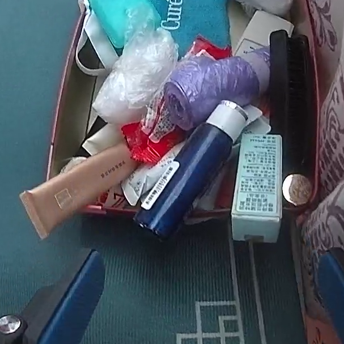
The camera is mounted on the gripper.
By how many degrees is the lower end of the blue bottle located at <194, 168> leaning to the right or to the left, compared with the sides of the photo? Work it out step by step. Ends: lower <151, 233>; upper <237, 104>
Result: 34° left
